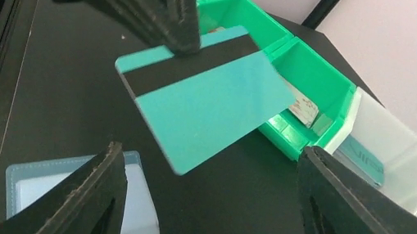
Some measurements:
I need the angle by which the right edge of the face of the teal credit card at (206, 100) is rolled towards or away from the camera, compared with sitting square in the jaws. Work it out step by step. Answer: Normal (right, down, forward): x=0.47, y=-0.41, z=-0.78
Line between the fingertips: x=1.00, y=0.00, z=-0.01
Result: away from the camera by 29°
